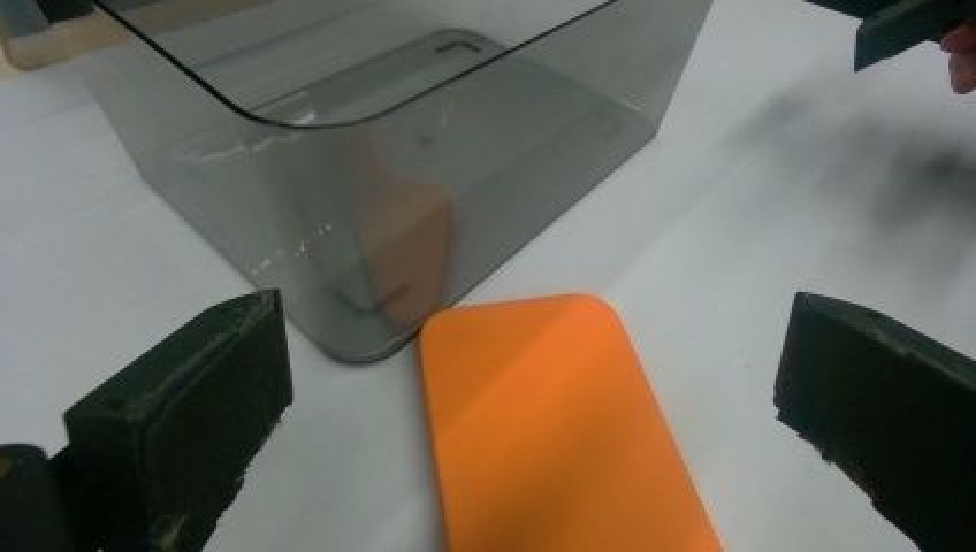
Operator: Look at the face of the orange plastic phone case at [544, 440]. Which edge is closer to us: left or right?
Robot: The left edge.
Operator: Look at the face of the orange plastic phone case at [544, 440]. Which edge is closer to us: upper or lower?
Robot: The lower edge.
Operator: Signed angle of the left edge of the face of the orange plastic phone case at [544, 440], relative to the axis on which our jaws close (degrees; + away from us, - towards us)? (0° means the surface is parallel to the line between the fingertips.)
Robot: -5
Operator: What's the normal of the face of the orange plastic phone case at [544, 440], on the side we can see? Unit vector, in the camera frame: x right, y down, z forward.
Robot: [0.08, -0.63, -0.77]
